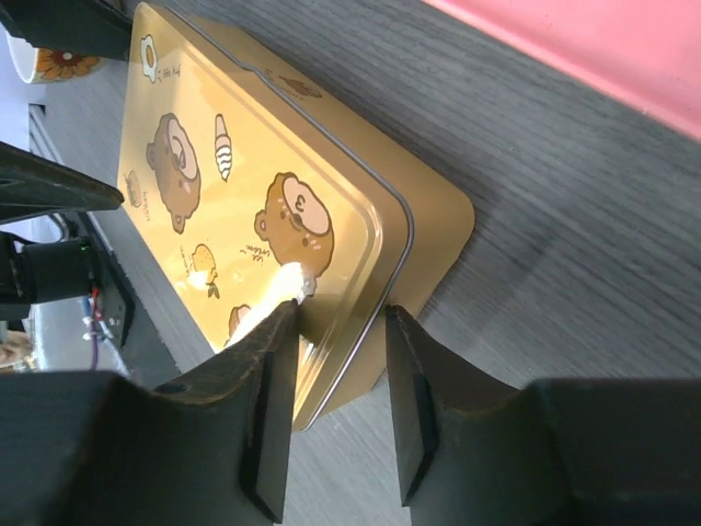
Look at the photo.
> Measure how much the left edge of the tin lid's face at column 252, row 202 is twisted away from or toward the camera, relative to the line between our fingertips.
Away from the camera by 44°.
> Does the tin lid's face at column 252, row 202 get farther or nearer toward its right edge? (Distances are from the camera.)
Nearer.
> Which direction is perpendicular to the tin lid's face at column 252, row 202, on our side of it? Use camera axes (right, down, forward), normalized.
(-0.70, 0.14, -0.70)
